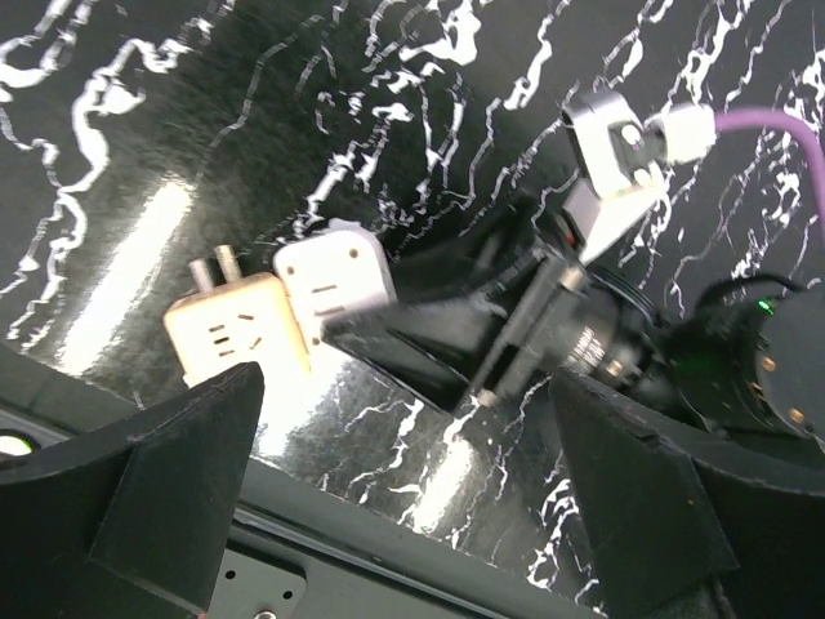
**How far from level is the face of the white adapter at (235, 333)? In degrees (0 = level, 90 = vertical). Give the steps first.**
Normal (right, down, forward): x=0.25, y=0.21, z=-0.95
Up: x=0.29, y=0.15, z=-0.95
Result: 4°.

